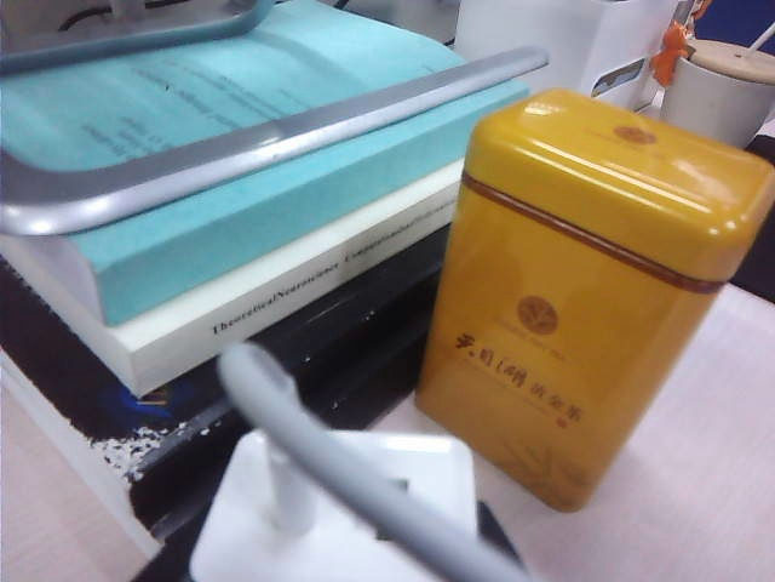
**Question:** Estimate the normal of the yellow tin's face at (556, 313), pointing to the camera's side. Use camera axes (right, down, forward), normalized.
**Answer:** [-0.64, 0.44, -0.63]

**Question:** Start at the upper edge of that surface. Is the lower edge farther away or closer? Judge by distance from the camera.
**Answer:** Farther away.

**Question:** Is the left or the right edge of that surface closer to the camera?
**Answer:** Right.

